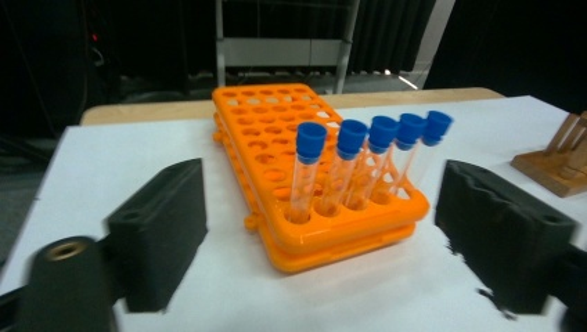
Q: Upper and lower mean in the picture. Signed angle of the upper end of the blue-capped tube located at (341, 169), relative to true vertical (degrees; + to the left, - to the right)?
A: -3
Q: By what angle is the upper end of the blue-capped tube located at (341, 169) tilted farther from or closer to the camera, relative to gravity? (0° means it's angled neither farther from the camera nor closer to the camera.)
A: 8 degrees closer to the camera
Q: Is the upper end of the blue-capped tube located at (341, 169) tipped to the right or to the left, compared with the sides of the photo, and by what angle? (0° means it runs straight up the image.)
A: 18 degrees to the right
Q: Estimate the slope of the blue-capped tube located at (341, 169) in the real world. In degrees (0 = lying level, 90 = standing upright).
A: 81 degrees
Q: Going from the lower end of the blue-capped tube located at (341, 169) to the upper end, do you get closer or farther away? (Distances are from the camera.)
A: closer
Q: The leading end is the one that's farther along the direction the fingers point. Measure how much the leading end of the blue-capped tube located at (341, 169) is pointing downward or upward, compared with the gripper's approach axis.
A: 63 degrees downward
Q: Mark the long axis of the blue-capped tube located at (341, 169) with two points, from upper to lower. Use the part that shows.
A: (356, 121) and (325, 216)
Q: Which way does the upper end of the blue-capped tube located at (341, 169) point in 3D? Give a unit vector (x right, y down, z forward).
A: (0.11, -0.71, -0.70)
